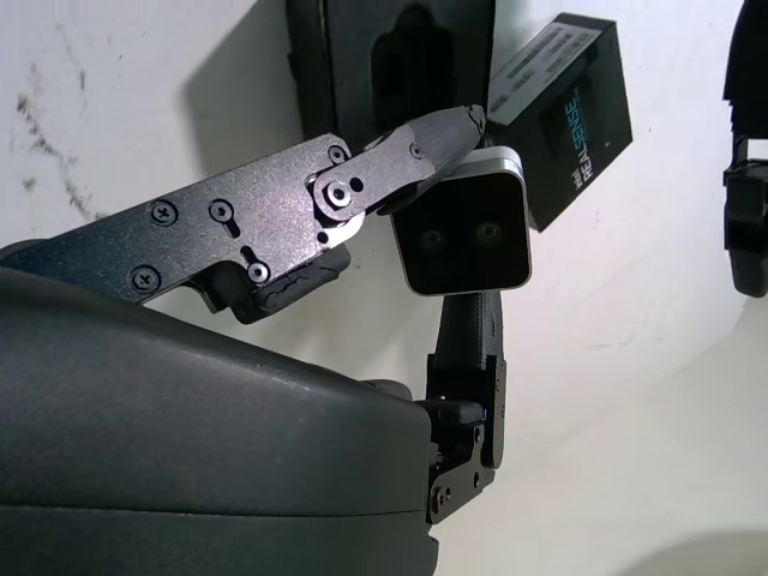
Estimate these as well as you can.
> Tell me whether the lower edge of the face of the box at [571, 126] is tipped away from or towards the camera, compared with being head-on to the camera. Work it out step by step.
Normal (right, down, forward): x=0.48, y=0.53, z=-0.70
Result: Away
